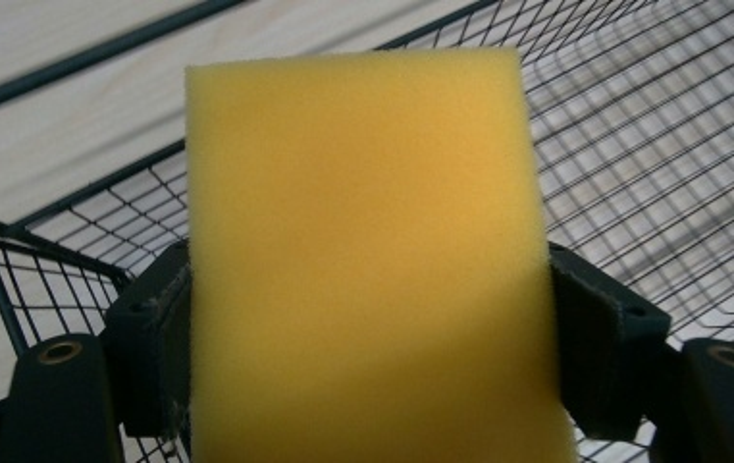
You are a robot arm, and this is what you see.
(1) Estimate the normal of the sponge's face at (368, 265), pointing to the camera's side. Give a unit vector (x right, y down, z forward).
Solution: (0.10, -0.07, -0.99)
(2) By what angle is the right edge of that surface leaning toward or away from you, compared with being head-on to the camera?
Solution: away from me by 6°
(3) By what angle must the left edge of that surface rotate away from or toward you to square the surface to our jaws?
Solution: 0°
